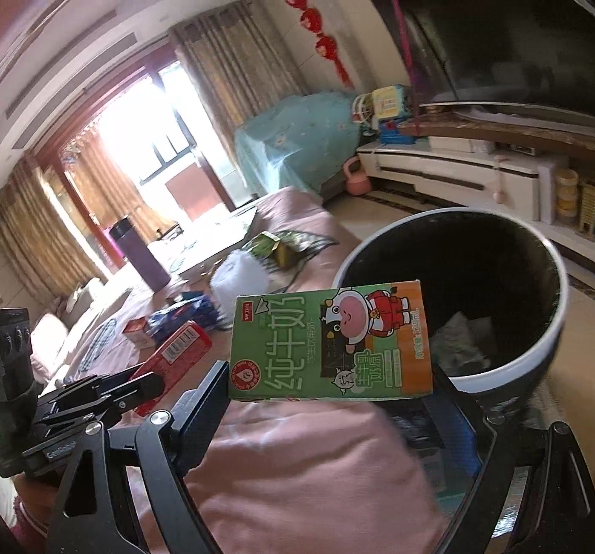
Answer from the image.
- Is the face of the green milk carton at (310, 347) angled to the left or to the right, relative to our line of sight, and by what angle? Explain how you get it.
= Normal (right, down, forward): x=-0.30, y=-0.44, z=-0.85
Result: 15 deg to the left
